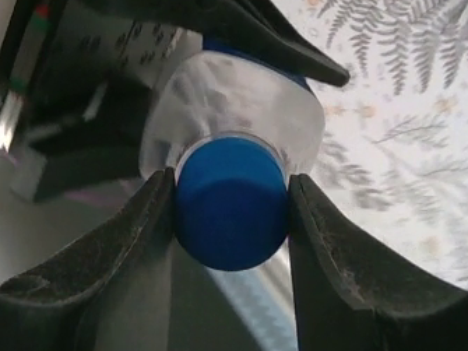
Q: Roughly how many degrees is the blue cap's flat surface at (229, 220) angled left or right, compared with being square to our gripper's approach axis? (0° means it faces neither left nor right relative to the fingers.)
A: Right by 7°
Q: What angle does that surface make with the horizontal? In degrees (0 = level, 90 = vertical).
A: 50°
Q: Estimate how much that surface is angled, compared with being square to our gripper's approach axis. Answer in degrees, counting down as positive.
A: -36
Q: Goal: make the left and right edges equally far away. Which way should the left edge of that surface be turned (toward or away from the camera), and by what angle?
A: Turn it away from the camera by 5°
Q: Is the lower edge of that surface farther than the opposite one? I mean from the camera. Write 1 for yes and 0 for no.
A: 1
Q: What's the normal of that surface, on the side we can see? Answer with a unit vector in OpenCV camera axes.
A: (0.08, 0.34, -0.94)
